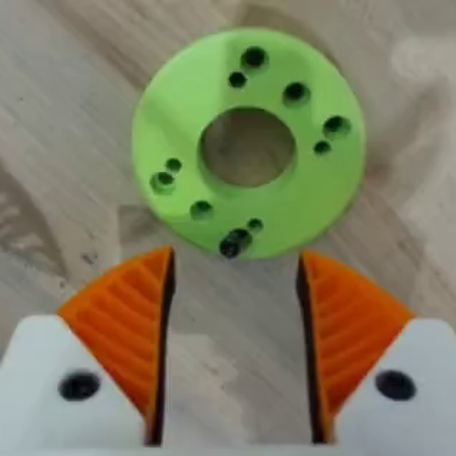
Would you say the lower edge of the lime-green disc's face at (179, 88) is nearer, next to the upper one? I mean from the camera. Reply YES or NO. NO
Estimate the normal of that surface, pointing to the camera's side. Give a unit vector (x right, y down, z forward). x=-0.06, y=0.44, z=-0.90
